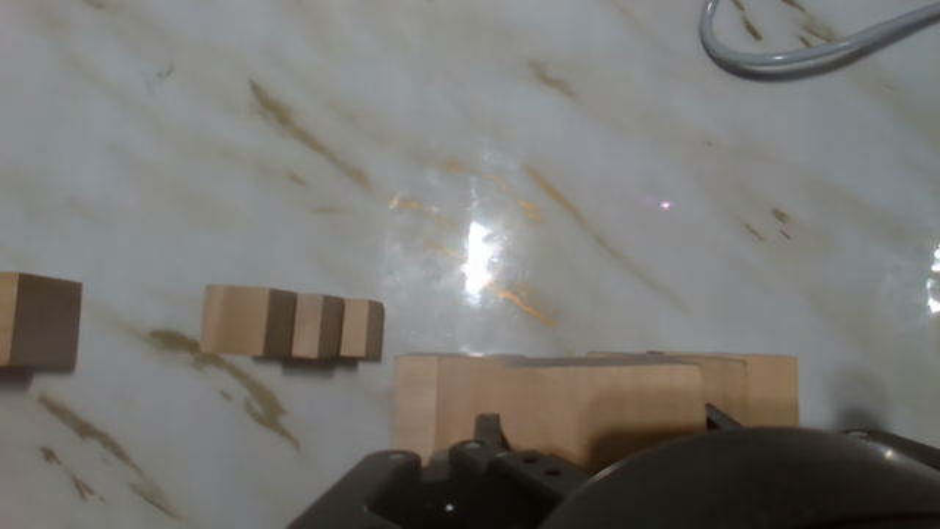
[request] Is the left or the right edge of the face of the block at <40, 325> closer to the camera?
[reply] the left edge
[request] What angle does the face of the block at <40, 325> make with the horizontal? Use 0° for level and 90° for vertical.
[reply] 90 degrees
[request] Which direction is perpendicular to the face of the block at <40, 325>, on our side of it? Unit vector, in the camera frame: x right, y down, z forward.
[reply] (0.99, 0.01, -0.10)
